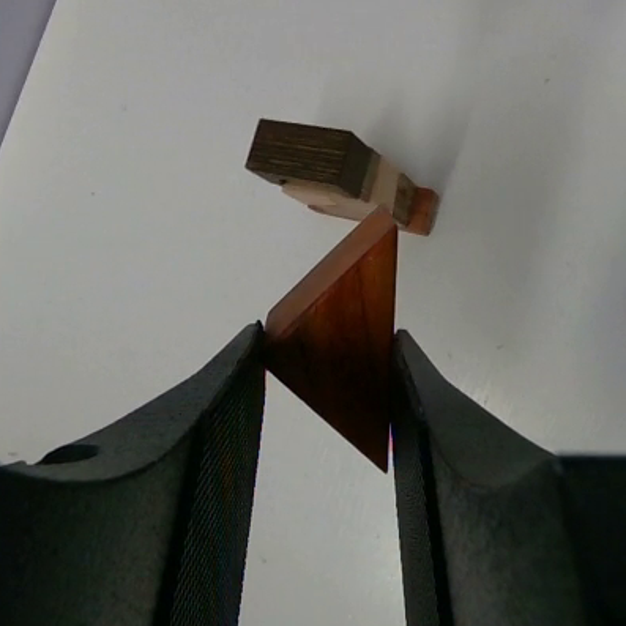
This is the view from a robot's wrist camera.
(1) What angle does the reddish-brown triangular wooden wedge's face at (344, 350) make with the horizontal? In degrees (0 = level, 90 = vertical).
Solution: 44°
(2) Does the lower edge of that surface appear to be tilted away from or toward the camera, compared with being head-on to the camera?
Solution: away
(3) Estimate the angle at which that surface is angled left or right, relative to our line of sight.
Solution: 12° right
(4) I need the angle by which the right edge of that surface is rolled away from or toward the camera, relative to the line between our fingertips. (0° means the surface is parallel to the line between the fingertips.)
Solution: 12° away
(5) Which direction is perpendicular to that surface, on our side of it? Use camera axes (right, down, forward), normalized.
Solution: x=0.14, y=0.38, z=-0.92
